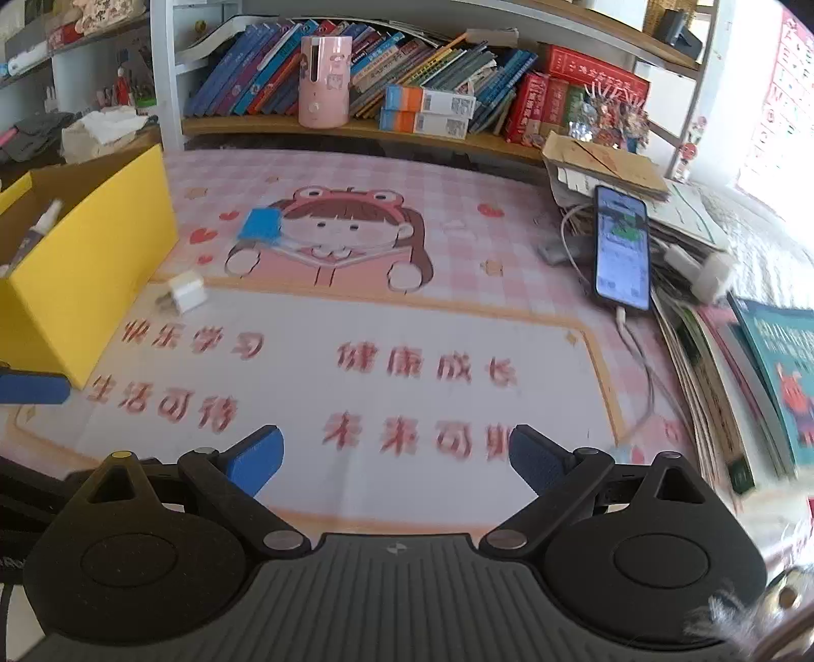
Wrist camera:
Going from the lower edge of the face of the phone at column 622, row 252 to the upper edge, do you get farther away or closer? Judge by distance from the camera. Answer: farther away
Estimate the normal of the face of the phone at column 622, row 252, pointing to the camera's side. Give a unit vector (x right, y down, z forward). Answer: (-0.04, -0.31, -0.95)
